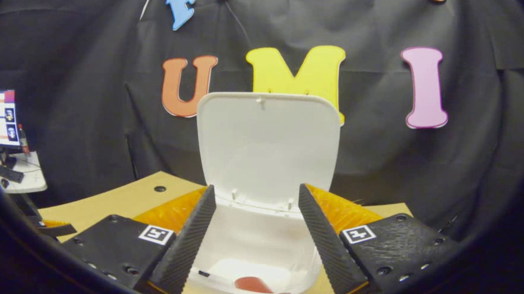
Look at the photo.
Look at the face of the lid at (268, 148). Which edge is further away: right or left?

the left edge

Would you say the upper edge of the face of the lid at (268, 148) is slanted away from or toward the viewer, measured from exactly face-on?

toward

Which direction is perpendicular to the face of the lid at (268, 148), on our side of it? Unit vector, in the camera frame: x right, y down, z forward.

[-0.30, 0.37, -0.88]

